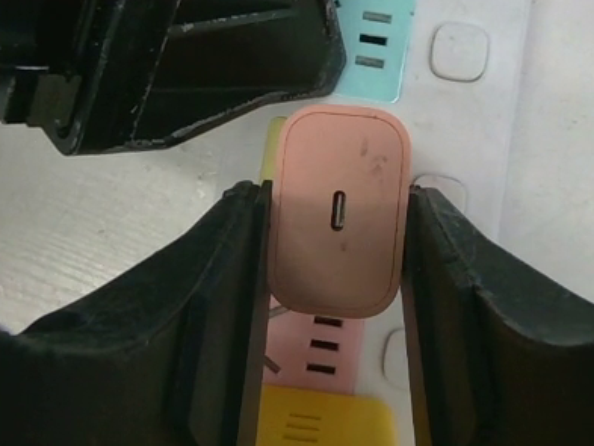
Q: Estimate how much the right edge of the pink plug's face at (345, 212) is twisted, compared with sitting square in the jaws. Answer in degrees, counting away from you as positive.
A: 4
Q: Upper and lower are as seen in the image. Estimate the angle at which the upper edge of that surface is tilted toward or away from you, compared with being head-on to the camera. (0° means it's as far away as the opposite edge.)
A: Toward by 4°
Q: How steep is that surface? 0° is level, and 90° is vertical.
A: 3°
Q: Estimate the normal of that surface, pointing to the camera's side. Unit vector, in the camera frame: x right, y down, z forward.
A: x=0.00, y=0.09, z=-1.00
